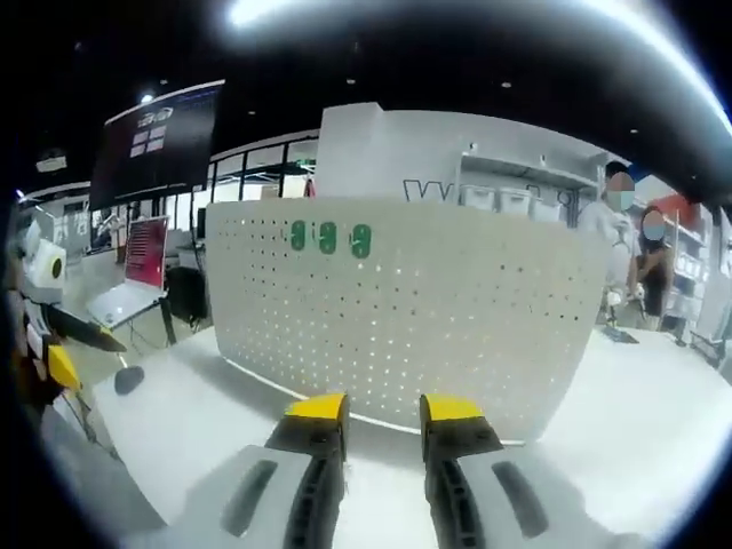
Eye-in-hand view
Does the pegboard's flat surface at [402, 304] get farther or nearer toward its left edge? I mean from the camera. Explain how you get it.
Normal (right, down, forward): [-0.35, 0.20, -0.92]
Result: farther
